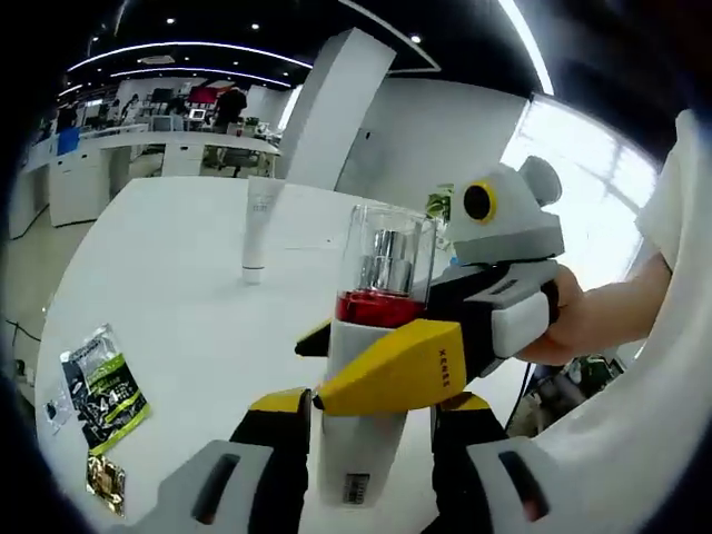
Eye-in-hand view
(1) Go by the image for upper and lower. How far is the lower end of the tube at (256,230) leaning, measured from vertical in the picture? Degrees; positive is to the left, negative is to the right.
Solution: 8
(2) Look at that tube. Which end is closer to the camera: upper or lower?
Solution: upper
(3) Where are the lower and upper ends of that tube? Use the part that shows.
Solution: (250,284) and (266,177)
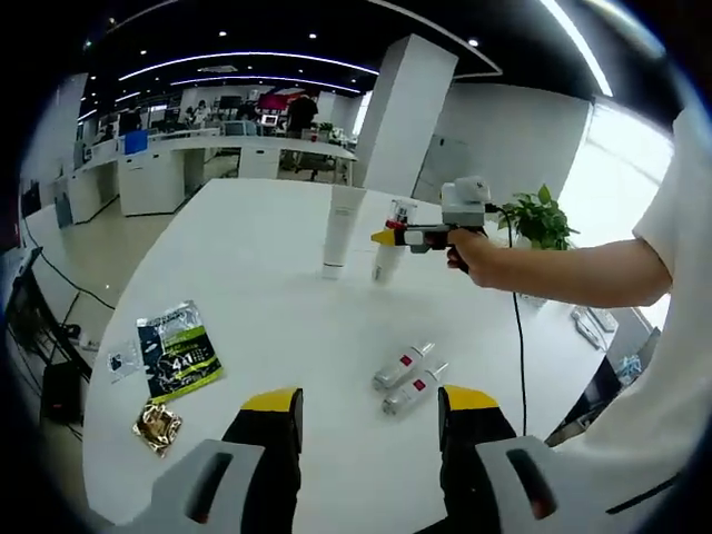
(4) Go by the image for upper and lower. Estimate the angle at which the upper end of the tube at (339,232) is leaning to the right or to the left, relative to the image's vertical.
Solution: 12 degrees right
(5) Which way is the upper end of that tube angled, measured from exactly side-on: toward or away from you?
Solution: toward
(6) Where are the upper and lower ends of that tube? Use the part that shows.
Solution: (349,185) and (329,278)
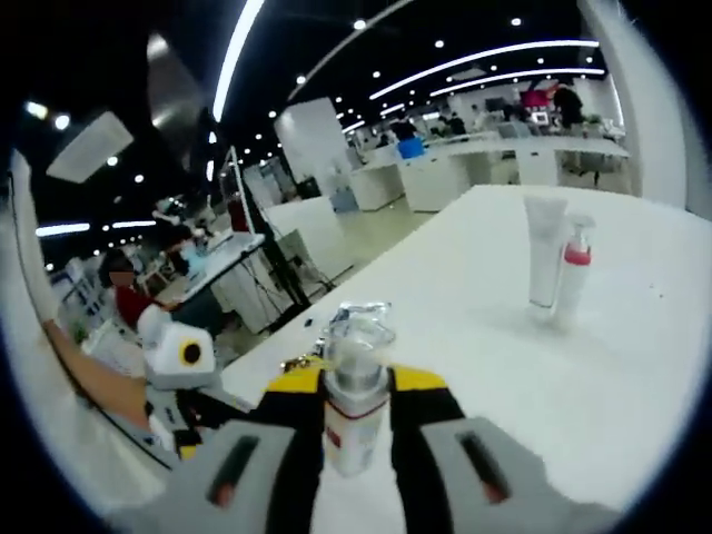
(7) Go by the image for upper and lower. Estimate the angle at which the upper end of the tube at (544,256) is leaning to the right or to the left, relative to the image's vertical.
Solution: 1 degree right
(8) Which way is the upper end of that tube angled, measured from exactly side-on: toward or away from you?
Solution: toward
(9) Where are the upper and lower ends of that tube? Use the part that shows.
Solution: (541,195) and (539,317)
